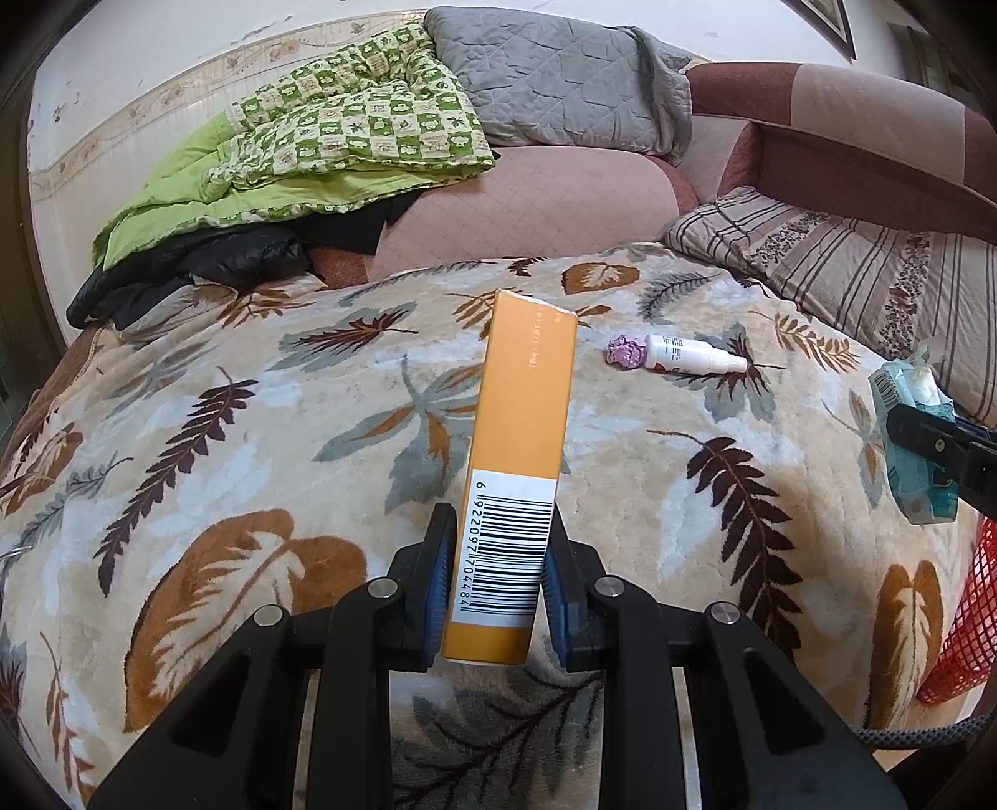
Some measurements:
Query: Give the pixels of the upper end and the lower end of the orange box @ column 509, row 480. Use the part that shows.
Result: column 538, row 295 and column 477, row 663
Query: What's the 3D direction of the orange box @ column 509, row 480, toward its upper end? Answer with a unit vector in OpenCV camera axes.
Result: (0.16, -0.98, 0.12)
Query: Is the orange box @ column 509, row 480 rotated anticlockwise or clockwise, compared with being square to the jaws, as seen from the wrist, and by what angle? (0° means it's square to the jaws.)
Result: 10 degrees clockwise
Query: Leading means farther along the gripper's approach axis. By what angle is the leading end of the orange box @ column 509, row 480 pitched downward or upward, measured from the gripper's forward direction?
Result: 69 degrees upward
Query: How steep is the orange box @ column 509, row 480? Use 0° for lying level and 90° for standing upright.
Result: 46 degrees
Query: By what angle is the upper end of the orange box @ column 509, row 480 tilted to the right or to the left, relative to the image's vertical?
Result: 9 degrees to the right
